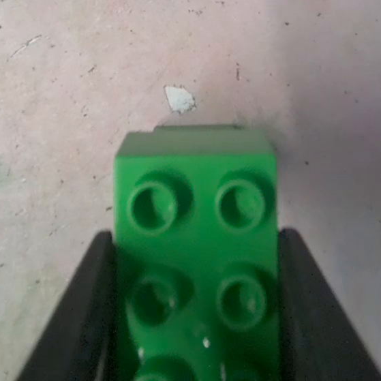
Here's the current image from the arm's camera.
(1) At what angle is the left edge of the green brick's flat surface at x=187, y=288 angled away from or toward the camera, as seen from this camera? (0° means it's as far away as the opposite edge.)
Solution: 3° toward
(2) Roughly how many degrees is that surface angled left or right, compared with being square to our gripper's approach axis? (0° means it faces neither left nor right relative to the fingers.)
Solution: 4° right
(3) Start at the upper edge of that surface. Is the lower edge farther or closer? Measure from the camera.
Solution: farther
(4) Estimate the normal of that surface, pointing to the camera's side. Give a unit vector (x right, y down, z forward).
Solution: [0.05, 0.15, -0.99]
